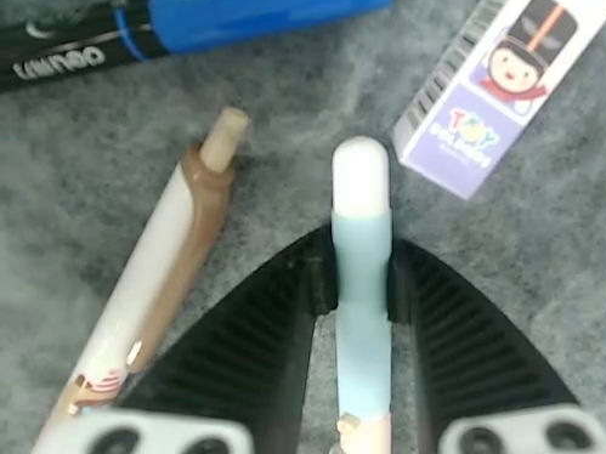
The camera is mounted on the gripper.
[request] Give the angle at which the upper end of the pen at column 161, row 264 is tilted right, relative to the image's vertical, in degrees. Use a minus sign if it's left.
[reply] 27
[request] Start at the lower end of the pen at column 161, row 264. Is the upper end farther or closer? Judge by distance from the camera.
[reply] closer
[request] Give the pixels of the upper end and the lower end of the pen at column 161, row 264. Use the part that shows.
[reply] column 240, row 110 and column 67, row 451
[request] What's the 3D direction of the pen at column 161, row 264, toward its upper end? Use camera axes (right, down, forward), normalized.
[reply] [0.45, -0.82, -0.35]
